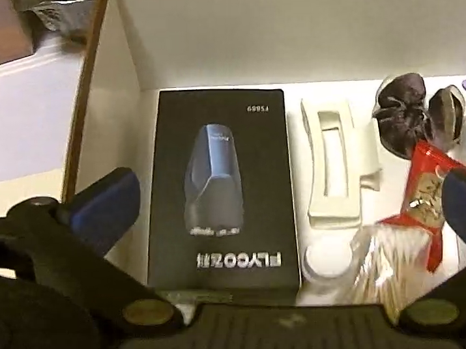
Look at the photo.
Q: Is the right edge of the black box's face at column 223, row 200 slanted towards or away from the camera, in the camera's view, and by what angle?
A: towards the camera by 1°
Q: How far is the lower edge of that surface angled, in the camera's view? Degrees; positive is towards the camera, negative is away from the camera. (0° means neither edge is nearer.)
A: 21
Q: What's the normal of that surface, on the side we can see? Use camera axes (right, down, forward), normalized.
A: [0.00, -0.41, -0.91]
